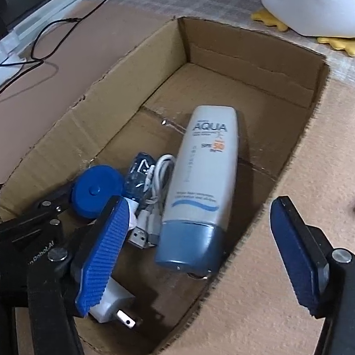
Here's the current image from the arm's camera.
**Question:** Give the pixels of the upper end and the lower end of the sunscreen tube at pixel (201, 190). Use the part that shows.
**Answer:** (216, 104) and (185, 275)

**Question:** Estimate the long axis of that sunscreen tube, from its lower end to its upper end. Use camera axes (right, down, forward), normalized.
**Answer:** (0.20, -0.86, 0.48)

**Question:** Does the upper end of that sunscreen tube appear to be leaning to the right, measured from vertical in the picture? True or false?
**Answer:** True

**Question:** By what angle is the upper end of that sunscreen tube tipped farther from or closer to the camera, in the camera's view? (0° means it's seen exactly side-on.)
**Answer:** Farther from the camera by 30°

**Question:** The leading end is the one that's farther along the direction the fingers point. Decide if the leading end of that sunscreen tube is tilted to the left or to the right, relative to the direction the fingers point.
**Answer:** To the right

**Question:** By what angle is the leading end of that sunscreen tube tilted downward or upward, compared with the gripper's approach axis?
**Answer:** Upward by 36°

